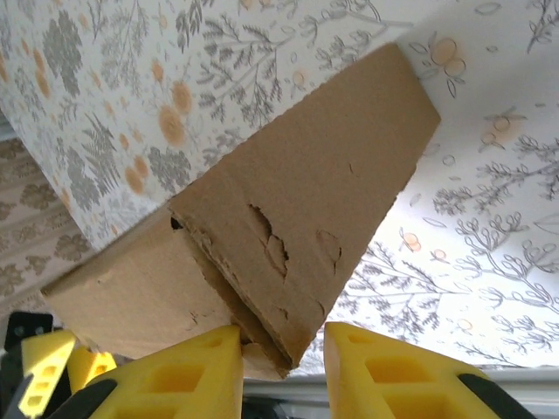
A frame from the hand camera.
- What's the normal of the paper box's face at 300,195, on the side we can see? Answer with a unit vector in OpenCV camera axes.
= [0.59, -0.29, -0.75]
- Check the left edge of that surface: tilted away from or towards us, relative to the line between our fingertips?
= towards
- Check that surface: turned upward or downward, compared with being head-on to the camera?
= up
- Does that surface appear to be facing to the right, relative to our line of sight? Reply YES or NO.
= YES
